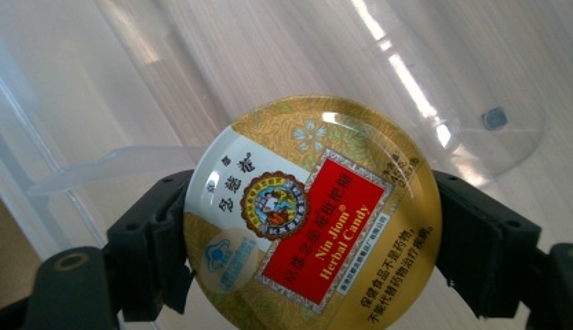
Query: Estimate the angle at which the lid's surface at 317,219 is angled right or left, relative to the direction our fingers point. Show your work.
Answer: Normal (right, down, forward): x=0.00, y=0.08, z=-1.00
Fingers: x=-0.02, y=-0.31, z=0.95
Result: 2° left.
